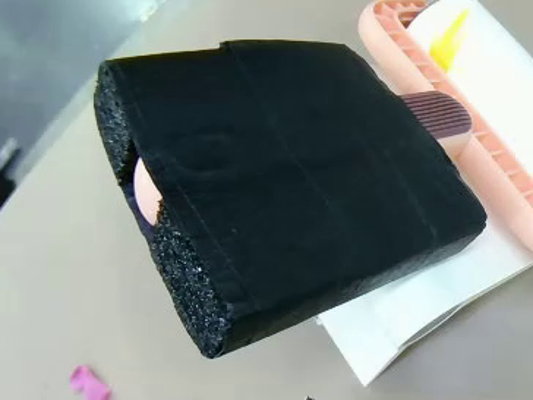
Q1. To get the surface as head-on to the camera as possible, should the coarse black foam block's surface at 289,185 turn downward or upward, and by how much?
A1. turn it 38 deg downward

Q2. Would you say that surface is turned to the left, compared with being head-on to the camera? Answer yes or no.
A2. no

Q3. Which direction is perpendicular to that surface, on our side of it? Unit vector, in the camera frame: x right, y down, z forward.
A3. x=0.30, y=-0.56, z=-0.77

